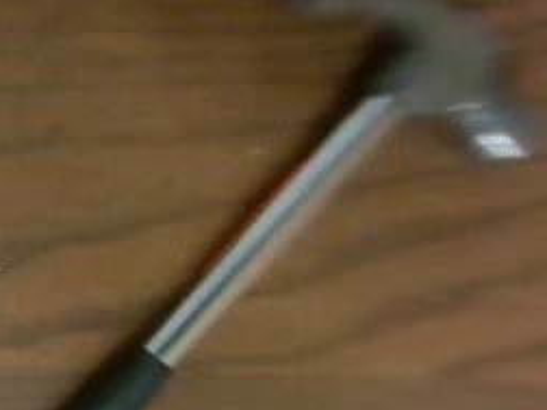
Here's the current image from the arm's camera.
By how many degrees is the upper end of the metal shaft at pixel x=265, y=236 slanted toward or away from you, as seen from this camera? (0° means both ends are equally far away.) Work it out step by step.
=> Ends: upper x=390, y=95; lower x=156, y=357
Axis, lower to upper (right, down, forward): (0.62, -0.77, 0.14)
Result: Away from me by 6 degrees.
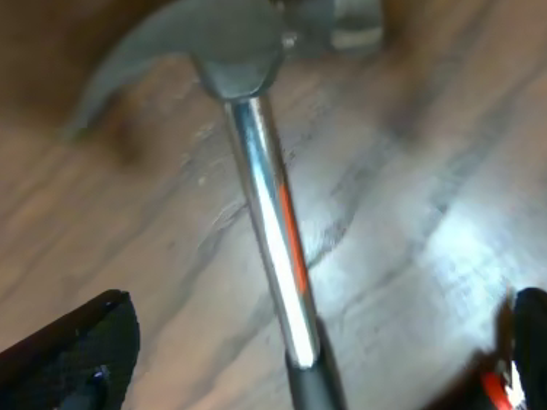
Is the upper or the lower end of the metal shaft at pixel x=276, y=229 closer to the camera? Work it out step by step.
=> Ends: upper x=243, y=100; lower x=311, y=366
Axis, lower to upper (right, down, forward): (-0.22, -0.85, -0.48)
Result: The upper end.
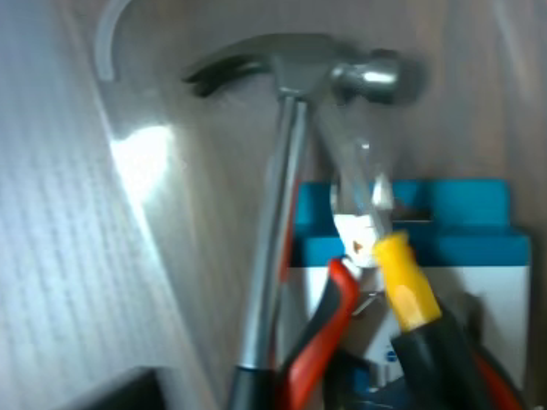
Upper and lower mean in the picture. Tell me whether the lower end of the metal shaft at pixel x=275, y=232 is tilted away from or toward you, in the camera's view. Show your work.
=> Ends: lower x=251, y=368; upper x=298, y=99
Axis, upper to lower (right, down, forward): (-0.17, 0.97, -0.19)
Result: Toward me.
